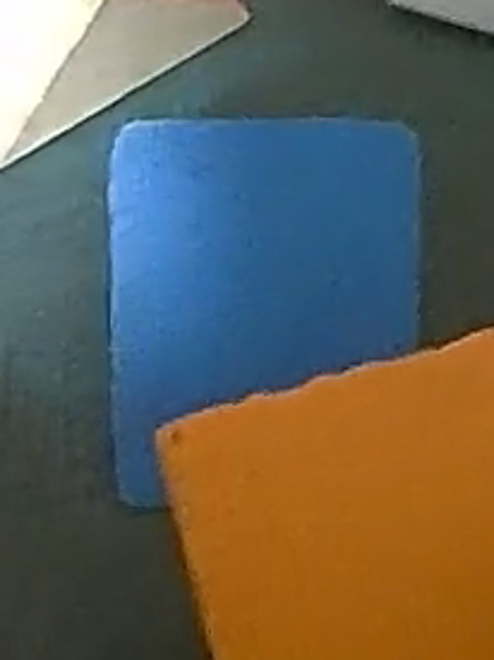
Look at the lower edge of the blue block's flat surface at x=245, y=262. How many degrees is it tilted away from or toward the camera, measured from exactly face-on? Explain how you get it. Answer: Normal (right, down, forward): (-0.02, 0.13, -0.99)
Result: Away from the camera by 5 deg
